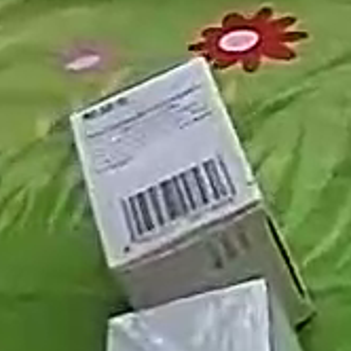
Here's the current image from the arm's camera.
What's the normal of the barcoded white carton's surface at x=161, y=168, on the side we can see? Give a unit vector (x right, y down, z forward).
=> [-0.36, -0.72, -0.59]
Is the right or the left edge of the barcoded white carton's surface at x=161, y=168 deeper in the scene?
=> left
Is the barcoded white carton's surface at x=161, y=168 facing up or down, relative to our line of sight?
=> up
